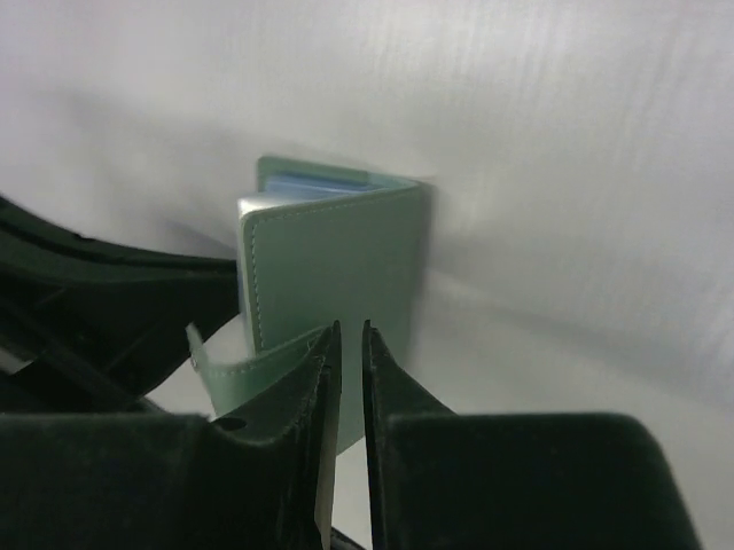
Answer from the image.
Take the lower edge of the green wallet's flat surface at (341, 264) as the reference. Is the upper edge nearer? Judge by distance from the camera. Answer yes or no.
yes
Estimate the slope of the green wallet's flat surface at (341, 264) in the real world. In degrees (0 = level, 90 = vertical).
73 degrees
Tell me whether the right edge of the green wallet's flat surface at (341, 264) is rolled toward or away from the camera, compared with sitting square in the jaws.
away from the camera
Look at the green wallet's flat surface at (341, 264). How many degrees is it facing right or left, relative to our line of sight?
right by 42 degrees
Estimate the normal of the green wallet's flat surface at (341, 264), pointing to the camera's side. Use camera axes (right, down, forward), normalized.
[0.68, 0.33, -0.66]
